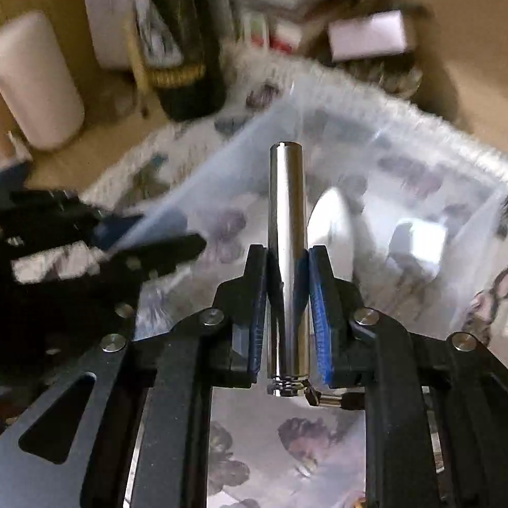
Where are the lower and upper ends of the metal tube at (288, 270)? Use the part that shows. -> (289, 396) and (287, 142)
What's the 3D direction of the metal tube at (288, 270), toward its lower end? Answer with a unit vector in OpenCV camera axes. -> [-0.02, 0.98, -0.18]
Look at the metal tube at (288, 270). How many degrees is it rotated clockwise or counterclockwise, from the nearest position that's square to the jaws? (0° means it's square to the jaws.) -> 0°.
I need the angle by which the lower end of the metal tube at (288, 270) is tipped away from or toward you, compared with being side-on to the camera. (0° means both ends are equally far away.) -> 9° toward me.
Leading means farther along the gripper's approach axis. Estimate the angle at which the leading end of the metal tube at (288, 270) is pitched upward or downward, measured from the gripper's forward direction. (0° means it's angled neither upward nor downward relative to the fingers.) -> 52° upward.
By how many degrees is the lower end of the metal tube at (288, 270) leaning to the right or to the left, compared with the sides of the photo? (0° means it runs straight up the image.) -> 0°.
